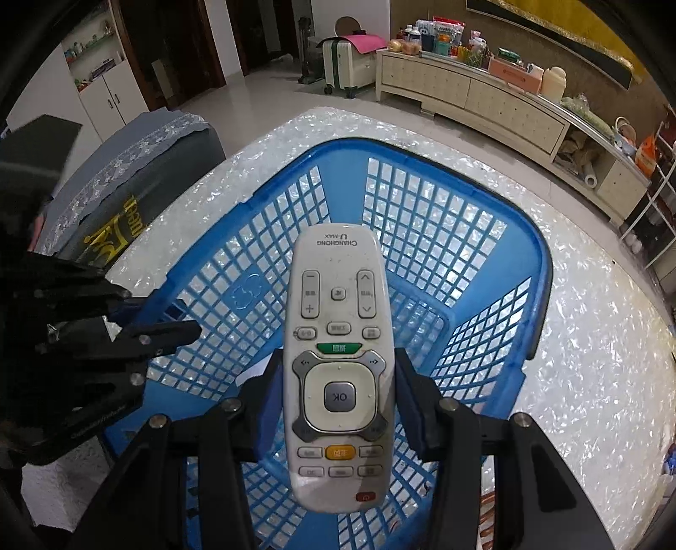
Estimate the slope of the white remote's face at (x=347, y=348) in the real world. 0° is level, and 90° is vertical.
8°
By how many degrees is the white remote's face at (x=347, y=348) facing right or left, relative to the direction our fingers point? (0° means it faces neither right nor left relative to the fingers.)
Right by 3°
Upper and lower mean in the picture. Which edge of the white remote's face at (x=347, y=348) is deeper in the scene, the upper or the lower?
Upper
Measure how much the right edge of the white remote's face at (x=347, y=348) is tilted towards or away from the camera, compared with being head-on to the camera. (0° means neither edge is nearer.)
Away by 4°
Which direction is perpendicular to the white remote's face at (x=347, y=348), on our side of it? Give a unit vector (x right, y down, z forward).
x=0.04, y=-0.42, z=-0.91
